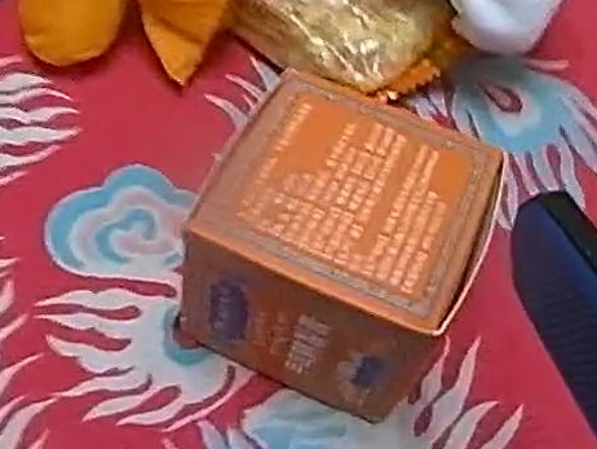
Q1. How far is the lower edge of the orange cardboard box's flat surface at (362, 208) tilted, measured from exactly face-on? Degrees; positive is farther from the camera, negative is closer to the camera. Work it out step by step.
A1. Normal (right, down, forward): (0.11, -0.53, -0.84)
Result: -34

